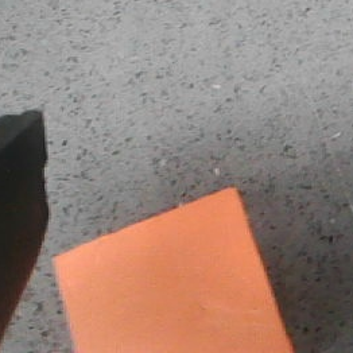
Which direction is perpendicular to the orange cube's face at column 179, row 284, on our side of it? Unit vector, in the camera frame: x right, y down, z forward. [-0.03, -0.36, -0.93]
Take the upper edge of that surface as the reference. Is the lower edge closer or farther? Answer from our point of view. Closer.
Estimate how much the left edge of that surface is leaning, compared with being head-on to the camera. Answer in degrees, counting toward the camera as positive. -2
